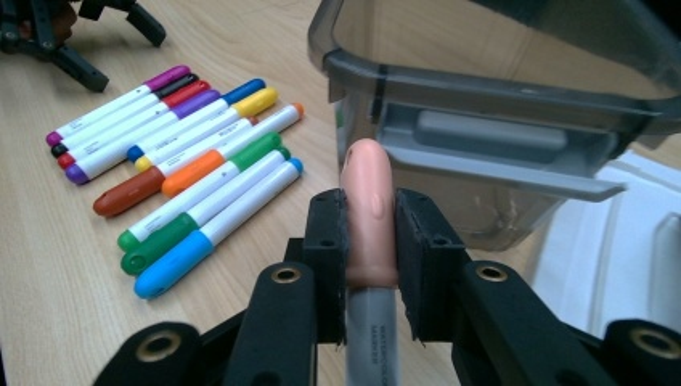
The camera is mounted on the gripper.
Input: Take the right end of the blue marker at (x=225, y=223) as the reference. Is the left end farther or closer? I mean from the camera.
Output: Closer.
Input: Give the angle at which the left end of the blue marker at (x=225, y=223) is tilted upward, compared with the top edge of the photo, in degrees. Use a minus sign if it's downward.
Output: -39
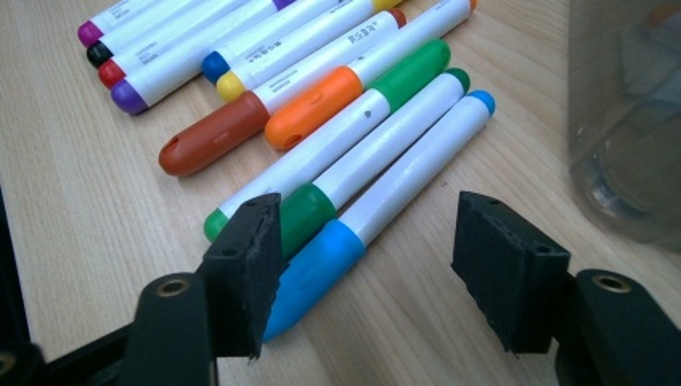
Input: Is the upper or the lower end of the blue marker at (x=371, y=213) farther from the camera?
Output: Upper.
